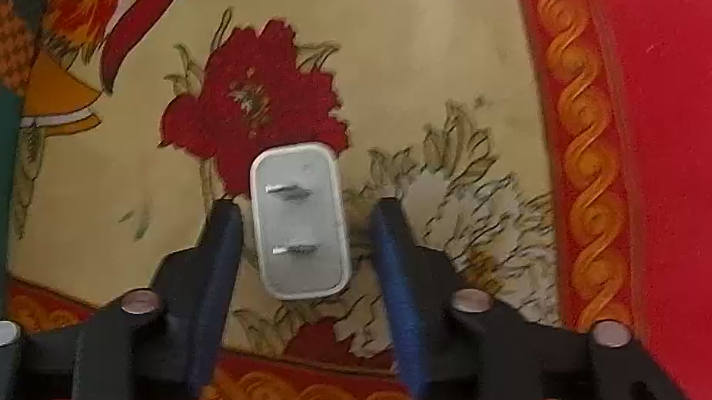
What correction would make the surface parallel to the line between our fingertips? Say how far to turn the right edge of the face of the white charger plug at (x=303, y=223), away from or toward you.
turn it 7° away from me

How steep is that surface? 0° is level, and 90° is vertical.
4°

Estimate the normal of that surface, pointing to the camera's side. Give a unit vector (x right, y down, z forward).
x=-0.02, y=-0.04, z=-1.00

